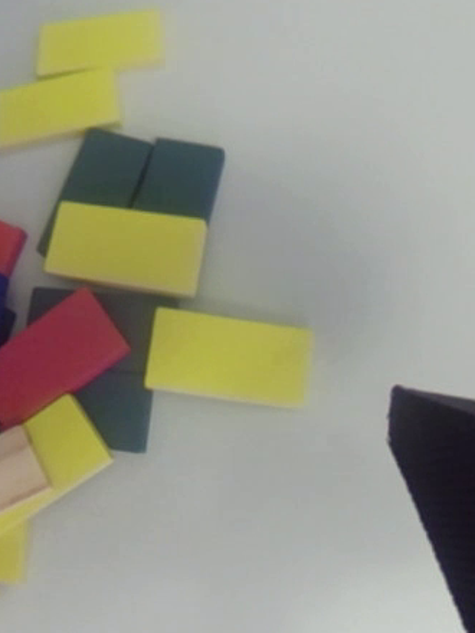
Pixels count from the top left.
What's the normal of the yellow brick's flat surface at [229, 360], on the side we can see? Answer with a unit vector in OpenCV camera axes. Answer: [0.03, -0.22, -0.98]
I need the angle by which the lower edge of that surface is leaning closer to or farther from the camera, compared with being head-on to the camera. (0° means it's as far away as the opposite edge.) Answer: Closer to the camera by 9 deg
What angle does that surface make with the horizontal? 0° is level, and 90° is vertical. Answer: 5 deg
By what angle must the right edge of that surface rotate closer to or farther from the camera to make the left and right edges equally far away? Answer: Turn it closer to the camera by 1 deg
